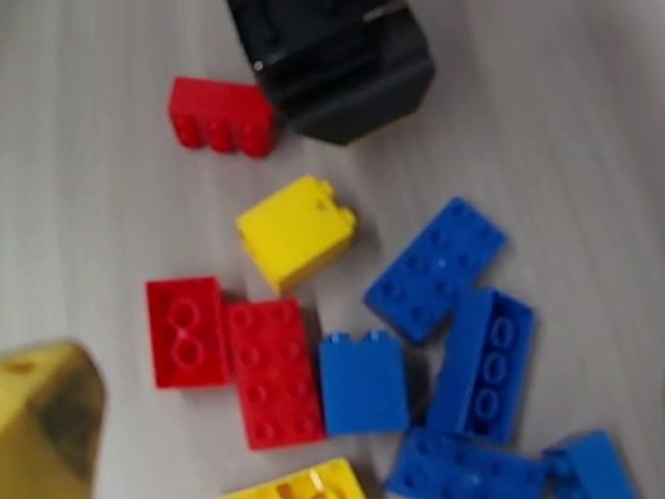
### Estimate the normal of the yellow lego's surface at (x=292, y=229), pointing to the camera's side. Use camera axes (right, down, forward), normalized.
x=0.07, y=-0.27, z=-0.96

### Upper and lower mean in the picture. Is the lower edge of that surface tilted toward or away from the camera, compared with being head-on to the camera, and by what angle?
toward the camera by 18°

